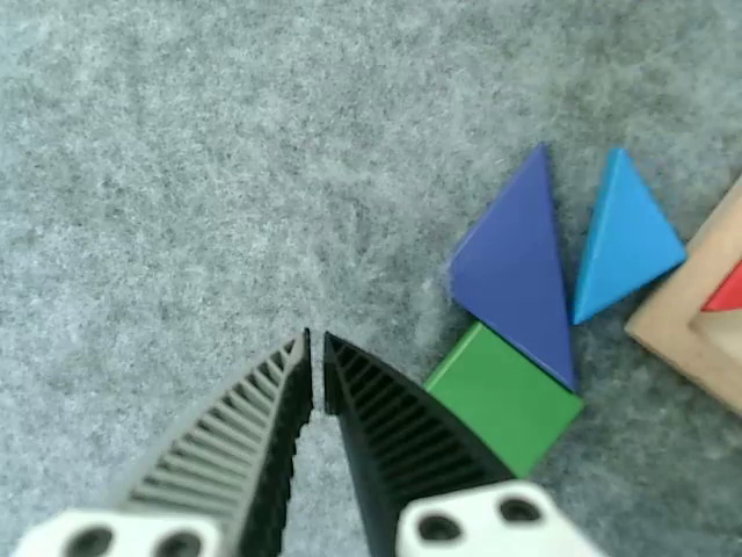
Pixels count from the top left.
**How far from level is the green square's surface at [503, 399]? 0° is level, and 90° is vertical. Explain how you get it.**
Normal (right, down, forward): x=-0.07, y=0.00, z=-1.00
Up: x=-0.09, y=0.01, z=-1.00
Result: 1 degree

